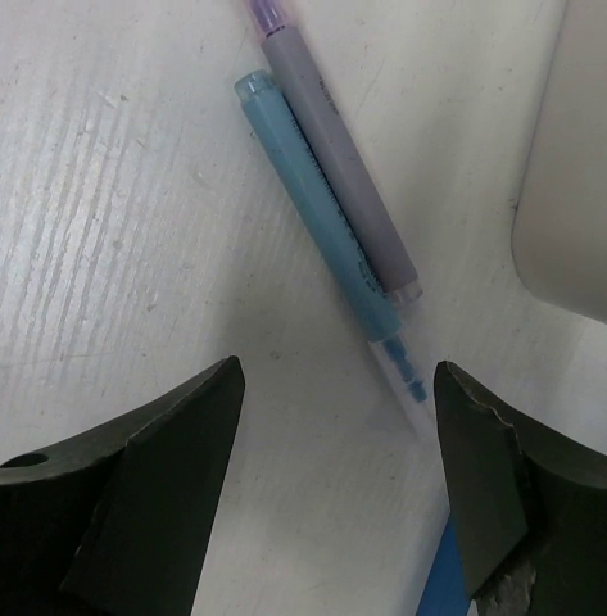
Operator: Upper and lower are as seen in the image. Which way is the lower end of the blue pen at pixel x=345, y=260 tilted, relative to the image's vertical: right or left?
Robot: Right
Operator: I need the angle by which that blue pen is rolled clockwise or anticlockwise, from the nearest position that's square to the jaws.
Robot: Anticlockwise by 30 deg
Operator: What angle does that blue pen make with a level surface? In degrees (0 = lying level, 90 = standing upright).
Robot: 3 deg
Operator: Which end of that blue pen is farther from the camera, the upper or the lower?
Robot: Lower
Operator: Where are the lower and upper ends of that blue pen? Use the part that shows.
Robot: x=434, y=433 and x=250, y=74
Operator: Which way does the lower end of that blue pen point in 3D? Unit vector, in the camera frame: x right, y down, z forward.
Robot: x=0.47, y=0.84, z=0.27
